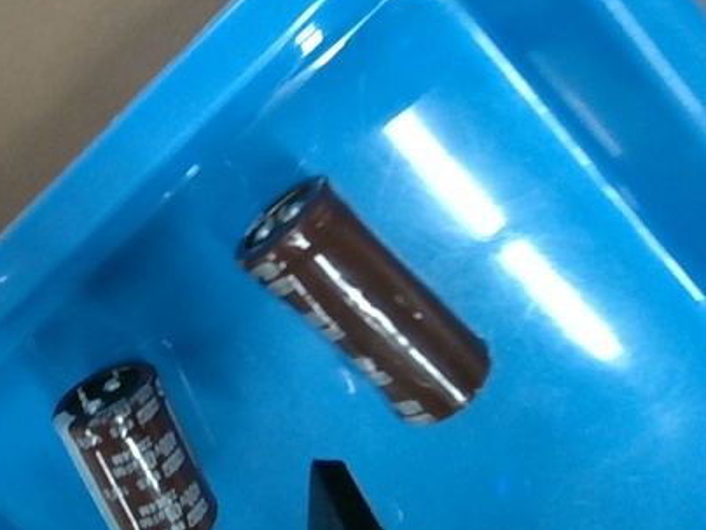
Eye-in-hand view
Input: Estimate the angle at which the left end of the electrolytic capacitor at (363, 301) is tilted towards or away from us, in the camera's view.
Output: Towards us by 25 degrees
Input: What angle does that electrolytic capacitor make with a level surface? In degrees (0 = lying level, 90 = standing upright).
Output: 1 degree
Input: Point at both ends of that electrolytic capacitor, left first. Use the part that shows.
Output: (268, 208) and (467, 403)
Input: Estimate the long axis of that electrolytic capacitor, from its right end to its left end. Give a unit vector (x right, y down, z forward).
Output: (-0.65, -0.67, -0.37)
